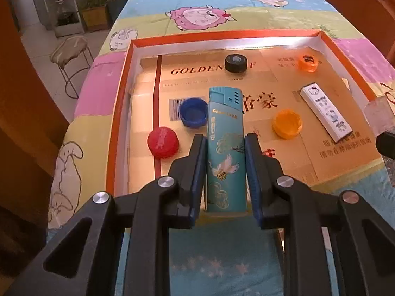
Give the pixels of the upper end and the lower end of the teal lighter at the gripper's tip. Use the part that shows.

<226, 86> and <226, 213>

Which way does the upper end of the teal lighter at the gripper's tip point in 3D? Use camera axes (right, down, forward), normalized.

(0.07, -0.92, 0.39)

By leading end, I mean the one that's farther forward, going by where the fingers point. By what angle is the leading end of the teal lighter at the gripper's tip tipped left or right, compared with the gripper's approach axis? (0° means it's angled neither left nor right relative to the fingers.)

0°

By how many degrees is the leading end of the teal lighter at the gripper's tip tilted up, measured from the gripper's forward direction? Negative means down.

35

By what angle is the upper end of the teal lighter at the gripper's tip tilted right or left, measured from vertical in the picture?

0°

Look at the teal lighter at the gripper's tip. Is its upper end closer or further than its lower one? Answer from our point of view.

further

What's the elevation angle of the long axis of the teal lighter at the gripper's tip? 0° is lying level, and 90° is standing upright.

5°

